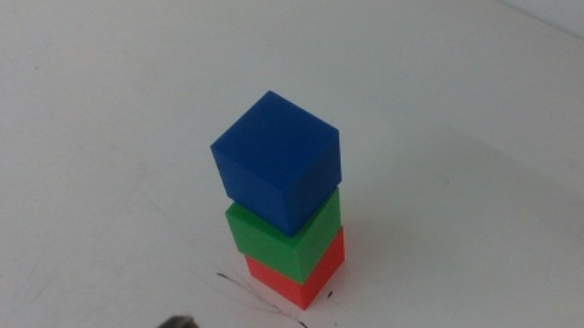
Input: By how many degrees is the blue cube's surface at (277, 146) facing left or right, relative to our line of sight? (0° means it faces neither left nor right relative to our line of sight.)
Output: 9° left
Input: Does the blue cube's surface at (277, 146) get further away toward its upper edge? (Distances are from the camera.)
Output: yes
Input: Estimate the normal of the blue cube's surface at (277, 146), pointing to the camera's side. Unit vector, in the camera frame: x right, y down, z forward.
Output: x=-0.12, y=-0.51, z=-0.85
